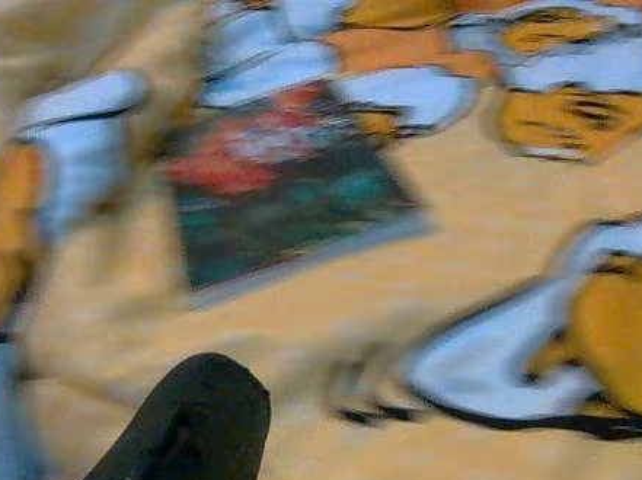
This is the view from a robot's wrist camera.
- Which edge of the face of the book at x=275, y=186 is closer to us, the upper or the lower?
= lower
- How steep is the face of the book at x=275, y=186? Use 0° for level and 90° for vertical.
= 5°
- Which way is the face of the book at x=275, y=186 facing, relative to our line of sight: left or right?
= left
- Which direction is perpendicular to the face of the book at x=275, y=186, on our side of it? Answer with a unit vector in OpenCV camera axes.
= (-0.24, -0.76, -0.60)
